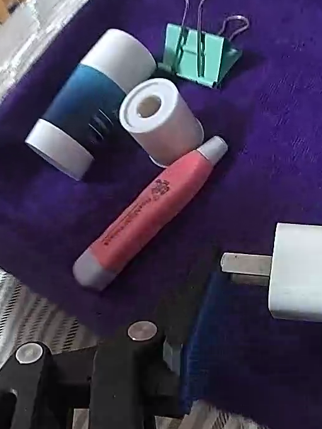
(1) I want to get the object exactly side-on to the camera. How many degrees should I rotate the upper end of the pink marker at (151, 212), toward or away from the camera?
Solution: Turn it away from the camera by 3°
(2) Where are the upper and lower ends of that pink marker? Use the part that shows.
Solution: (223, 139) and (82, 286)
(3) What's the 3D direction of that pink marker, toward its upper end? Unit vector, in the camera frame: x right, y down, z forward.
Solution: [0.70, -0.71, -0.03]
